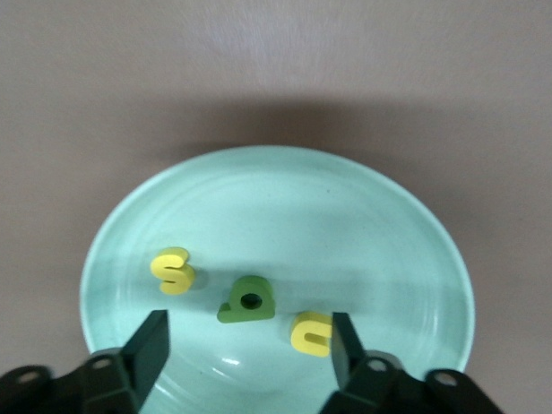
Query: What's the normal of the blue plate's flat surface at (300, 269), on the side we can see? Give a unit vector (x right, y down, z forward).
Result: [-0.06, 0.36, -0.93]
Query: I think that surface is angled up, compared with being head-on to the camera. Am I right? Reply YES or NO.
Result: NO
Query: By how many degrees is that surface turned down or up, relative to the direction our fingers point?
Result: 14 degrees down
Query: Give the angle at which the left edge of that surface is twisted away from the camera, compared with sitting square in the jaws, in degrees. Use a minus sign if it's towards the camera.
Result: 4
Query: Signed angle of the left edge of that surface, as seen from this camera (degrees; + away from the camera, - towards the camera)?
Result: 0
